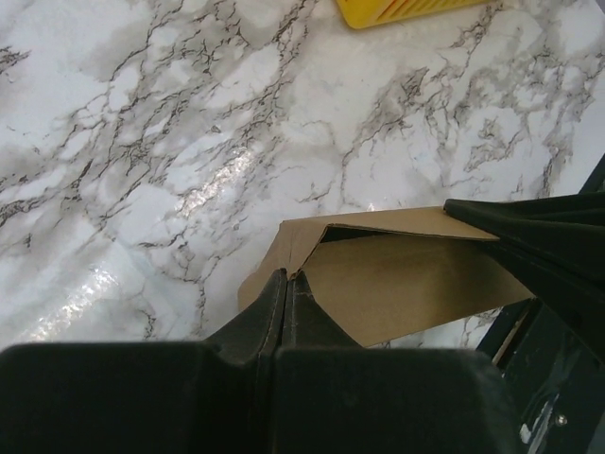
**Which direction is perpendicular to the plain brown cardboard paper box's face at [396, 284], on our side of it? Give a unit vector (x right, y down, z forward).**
(0.34, -0.35, -0.87)

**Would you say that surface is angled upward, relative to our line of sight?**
Yes

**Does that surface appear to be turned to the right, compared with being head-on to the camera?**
Yes

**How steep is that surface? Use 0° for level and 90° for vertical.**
12 degrees

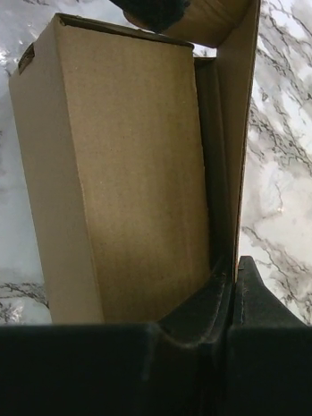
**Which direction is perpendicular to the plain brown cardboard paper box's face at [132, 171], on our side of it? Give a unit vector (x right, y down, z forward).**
(0.38, 0.06, -0.92)

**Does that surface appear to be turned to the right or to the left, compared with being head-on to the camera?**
Right

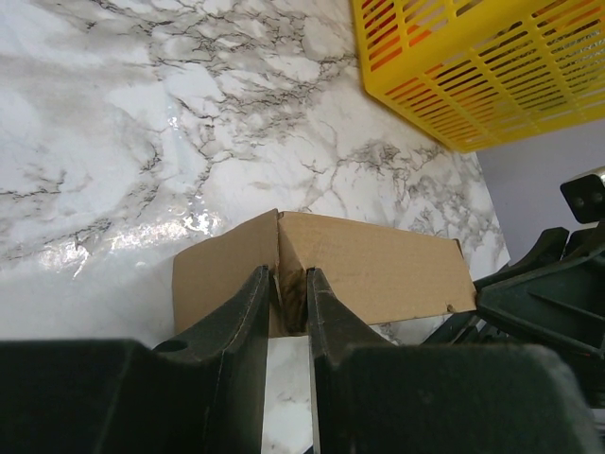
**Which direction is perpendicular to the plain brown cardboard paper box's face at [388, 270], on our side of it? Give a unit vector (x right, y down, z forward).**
(0.68, -0.36, -0.64)

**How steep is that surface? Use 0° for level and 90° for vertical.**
7 degrees

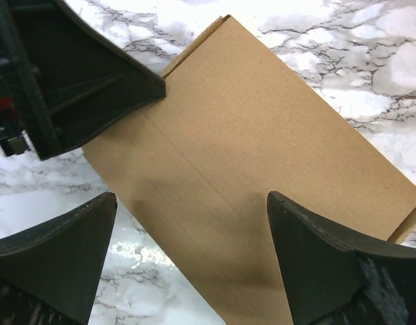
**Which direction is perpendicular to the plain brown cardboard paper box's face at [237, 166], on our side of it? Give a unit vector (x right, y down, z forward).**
(-0.06, -0.17, -0.98)

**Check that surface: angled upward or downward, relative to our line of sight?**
Up

